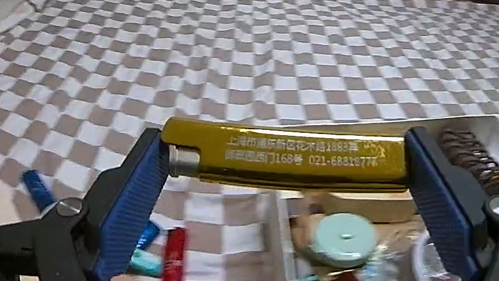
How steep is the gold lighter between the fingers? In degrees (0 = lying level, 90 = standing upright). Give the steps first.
Ends: right x=407, y=168; left x=159, y=143
Axis, left to right (right, down, forward): (0.99, 0.12, -0.05)
Up: (0.03, -0.73, -0.69)
Result: 1 degree.
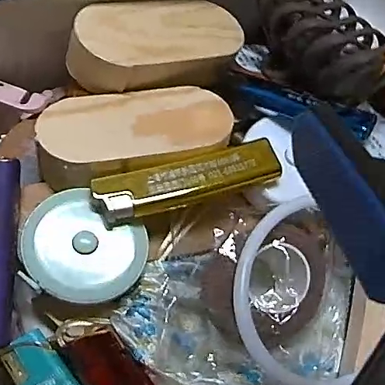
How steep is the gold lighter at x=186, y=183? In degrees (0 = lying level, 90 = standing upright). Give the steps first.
Ends: right x=277, y=154; left x=93, y=205
Axis, left to right (right, down, forward): (0.92, -0.26, 0.28)
Up: (0.24, -0.31, -0.92)
Result: 2 degrees.
